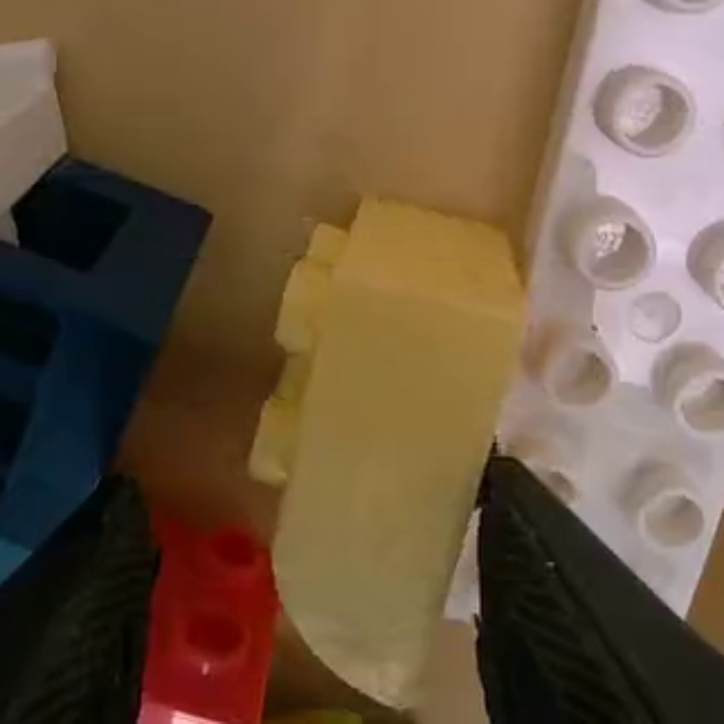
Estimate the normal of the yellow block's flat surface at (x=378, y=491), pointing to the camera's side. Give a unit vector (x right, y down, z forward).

[-0.03, 0.40, -0.92]

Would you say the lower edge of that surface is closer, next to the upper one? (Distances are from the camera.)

No.

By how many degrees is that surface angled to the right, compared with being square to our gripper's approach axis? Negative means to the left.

-5

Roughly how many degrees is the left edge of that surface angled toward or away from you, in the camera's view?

1 degree away.

